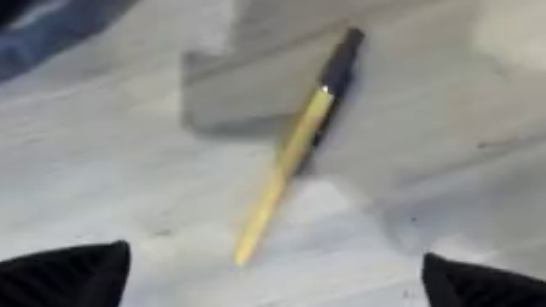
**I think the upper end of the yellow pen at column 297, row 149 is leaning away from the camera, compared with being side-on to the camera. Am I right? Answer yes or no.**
no

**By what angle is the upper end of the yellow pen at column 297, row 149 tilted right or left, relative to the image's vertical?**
right by 29°

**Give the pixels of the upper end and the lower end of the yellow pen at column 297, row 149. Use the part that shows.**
column 361, row 31 and column 234, row 262

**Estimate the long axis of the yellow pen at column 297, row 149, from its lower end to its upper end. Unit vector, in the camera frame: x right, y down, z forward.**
[0.44, -0.84, -0.32]

